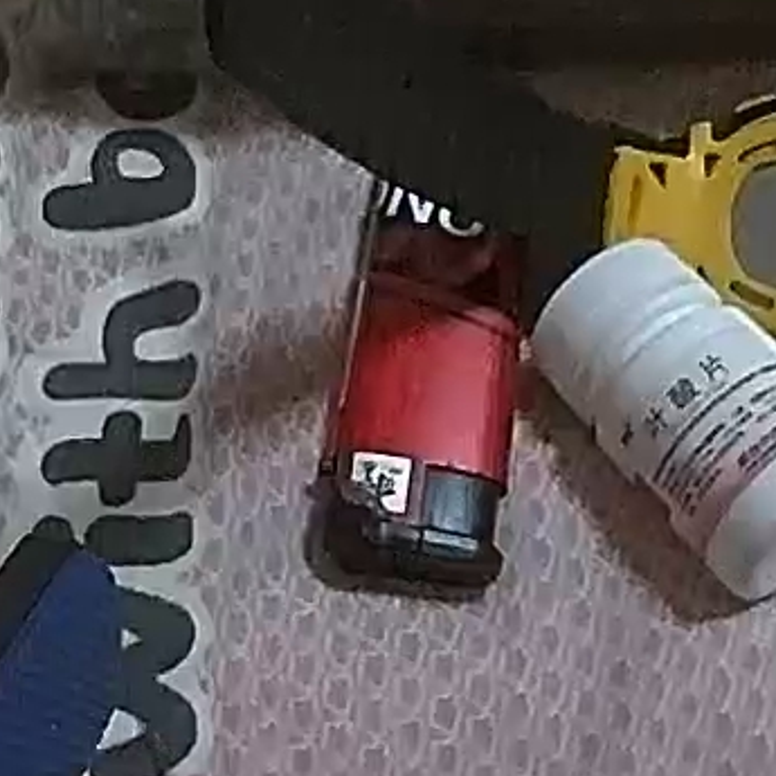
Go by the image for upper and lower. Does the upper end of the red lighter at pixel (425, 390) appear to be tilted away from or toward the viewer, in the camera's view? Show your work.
Ends: upper (442, 187); lower (410, 594)
Axis, lower to upper (right, down, forward): [0.09, -0.89, 0.44]
Result: Away.
